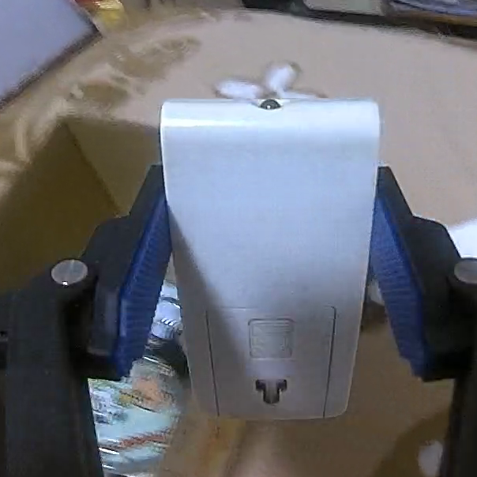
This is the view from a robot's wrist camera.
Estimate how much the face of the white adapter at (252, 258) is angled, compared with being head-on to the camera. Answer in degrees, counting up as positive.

-24

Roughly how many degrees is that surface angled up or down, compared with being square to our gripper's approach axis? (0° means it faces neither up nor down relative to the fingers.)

Up by 15 deg.

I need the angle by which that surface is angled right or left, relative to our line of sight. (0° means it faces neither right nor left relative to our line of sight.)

Left by 6 deg.

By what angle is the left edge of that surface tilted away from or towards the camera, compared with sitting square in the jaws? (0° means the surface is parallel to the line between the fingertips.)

Away from the camera by 4 deg.

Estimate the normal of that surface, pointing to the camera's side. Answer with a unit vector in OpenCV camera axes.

(-0.13, 0.37, -0.92)

